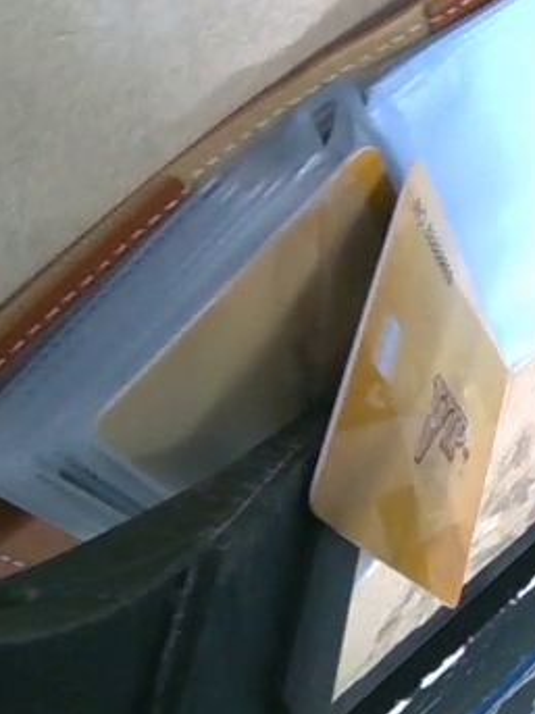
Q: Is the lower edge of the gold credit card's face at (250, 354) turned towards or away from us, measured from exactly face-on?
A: Away from us
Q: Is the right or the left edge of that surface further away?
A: The right edge
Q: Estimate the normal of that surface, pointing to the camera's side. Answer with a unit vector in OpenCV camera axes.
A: x=0.63, y=0.45, z=-0.64
